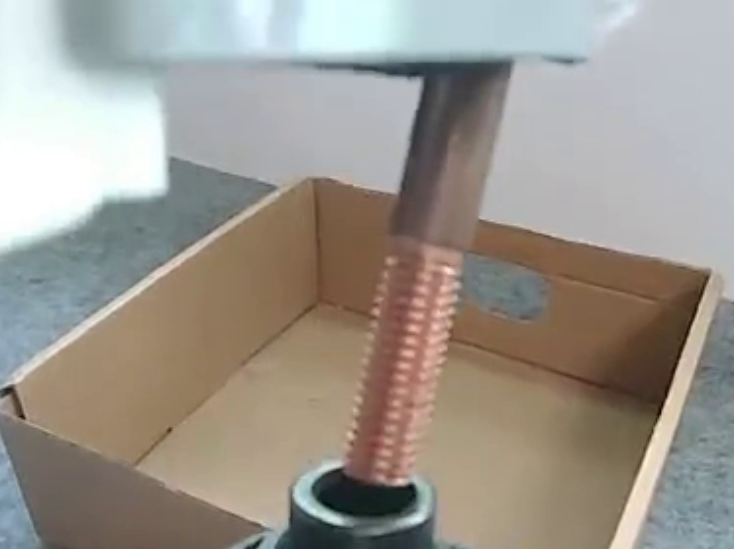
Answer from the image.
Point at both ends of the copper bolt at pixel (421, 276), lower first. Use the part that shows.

(373, 483) and (472, 56)

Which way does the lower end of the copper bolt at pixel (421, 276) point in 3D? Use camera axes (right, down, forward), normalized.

[-0.21, 0.96, 0.20]

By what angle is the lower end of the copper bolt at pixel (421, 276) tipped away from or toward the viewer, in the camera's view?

12 degrees away

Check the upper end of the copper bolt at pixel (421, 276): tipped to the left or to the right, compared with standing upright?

Right

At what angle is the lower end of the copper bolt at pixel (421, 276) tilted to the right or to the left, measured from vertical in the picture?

13 degrees left

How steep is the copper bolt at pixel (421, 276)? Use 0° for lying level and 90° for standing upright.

69 degrees

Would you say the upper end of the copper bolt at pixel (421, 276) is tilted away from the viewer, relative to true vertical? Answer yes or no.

Yes

